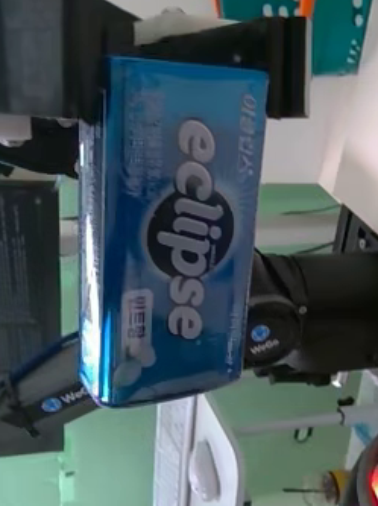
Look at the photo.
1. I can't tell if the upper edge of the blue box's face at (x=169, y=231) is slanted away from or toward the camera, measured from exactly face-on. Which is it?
toward
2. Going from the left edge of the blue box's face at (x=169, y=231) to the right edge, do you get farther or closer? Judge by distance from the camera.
farther
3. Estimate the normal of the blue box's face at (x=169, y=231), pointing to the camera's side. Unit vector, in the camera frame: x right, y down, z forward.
[0.35, 0.25, -0.90]
